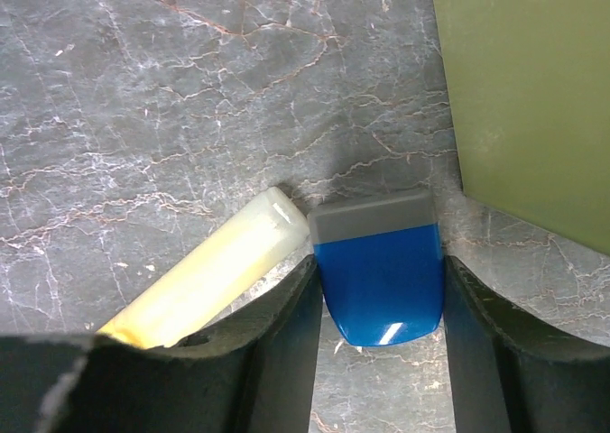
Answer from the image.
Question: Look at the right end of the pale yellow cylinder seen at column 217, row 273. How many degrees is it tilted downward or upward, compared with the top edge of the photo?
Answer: upward by 38 degrees

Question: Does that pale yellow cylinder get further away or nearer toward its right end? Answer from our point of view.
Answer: nearer

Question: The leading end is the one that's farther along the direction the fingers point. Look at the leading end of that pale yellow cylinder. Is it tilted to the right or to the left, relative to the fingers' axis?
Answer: to the right

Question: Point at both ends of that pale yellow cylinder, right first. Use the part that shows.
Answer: column 299, row 210 and column 117, row 350

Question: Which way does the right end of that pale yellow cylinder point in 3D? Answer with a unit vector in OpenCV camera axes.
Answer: [0.77, -0.60, -0.21]

